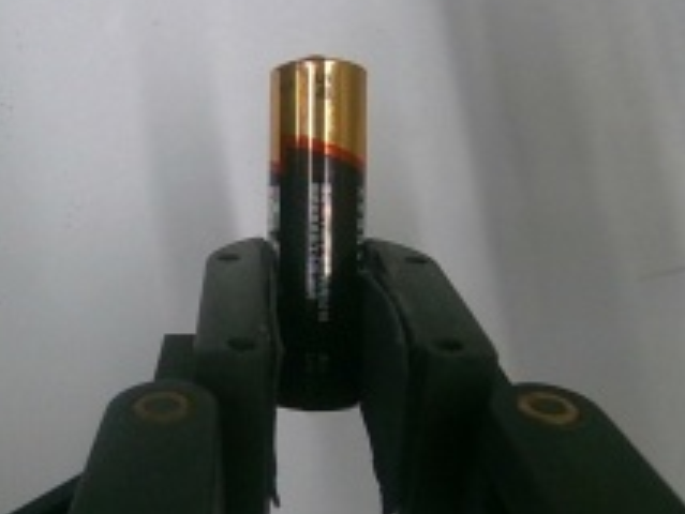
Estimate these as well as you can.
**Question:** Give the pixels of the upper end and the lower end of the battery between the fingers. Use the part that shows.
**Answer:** column 316, row 58 and column 319, row 409

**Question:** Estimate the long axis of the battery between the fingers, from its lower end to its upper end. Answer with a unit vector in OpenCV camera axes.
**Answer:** x=0.00, y=-0.99, z=-0.14

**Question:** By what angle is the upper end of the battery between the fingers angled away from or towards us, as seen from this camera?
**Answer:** towards by 7 deg

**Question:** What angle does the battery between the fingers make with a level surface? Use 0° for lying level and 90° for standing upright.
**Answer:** 8 deg

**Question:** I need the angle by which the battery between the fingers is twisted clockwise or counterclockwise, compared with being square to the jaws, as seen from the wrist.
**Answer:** CCW by 2 deg

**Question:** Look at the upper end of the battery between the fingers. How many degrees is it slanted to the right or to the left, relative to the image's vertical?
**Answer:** 0 deg

